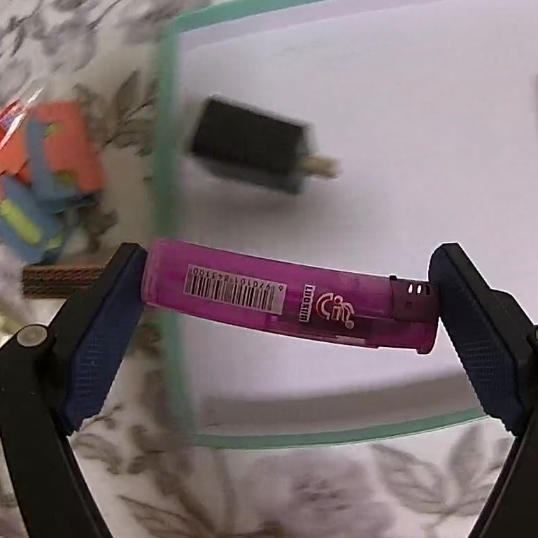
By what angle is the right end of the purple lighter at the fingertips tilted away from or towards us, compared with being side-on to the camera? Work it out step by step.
Ends: right (x=438, y=322); left (x=145, y=265)
Axis, left to right (right, down, forward): [0.97, 0.20, -0.09]
Result: 2° towards us

